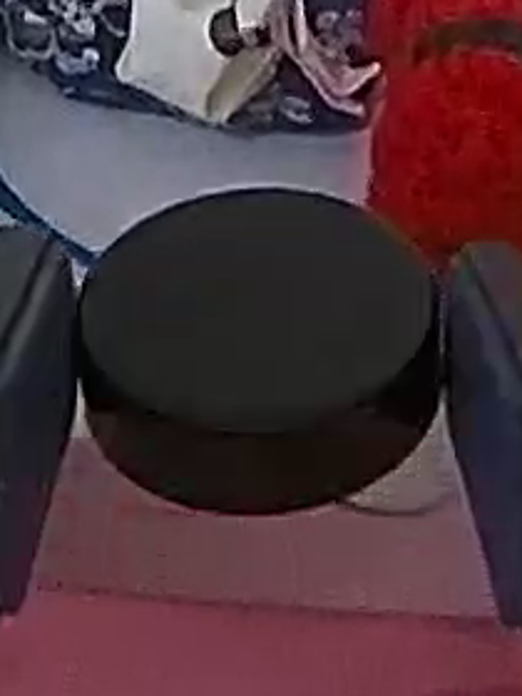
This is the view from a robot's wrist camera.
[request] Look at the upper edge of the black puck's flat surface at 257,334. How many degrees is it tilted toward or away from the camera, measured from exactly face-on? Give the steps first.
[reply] Normal (right, down, forward): x=-0.04, y=-0.71, z=-0.71
Result: Away by 45°.
